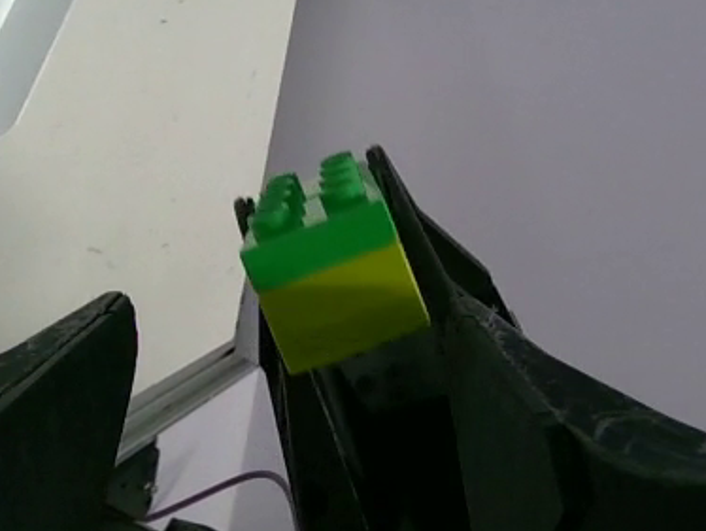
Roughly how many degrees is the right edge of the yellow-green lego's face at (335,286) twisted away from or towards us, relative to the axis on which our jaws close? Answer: 3° away from us
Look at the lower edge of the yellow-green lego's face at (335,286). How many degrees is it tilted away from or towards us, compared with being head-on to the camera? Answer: 23° away from us
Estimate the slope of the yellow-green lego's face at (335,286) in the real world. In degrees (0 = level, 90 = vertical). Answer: 63°
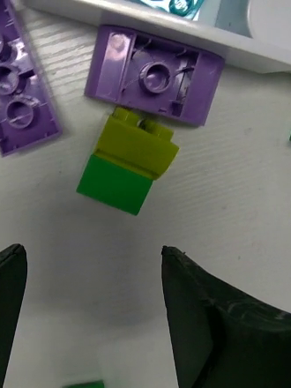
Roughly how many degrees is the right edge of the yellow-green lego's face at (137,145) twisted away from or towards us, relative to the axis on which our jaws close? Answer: 10° towards us
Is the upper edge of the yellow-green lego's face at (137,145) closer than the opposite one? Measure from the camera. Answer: yes
